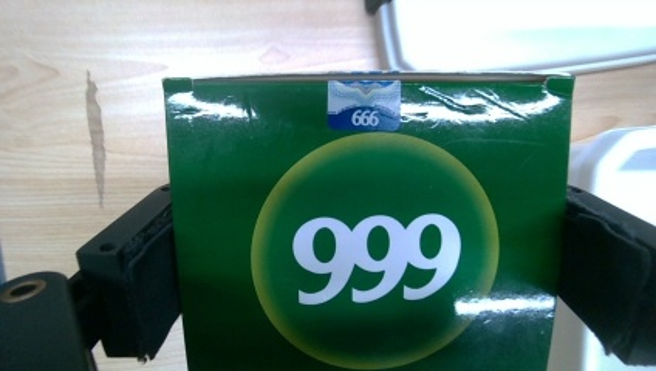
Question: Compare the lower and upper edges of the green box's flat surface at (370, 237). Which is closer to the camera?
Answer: The upper edge

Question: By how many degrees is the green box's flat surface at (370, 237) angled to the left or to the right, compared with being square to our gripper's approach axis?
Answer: 3° to the right

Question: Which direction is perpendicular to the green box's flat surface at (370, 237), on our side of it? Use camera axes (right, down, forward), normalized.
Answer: x=0.05, y=0.15, z=-0.99

